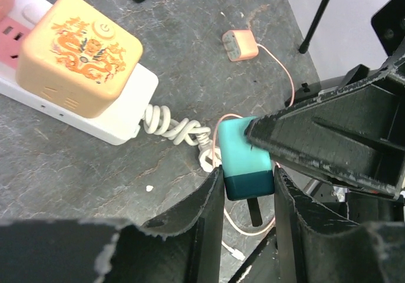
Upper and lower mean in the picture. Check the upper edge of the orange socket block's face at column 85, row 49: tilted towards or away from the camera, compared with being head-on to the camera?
Away.
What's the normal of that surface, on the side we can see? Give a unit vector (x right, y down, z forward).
(0.55, -0.17, -0.82)
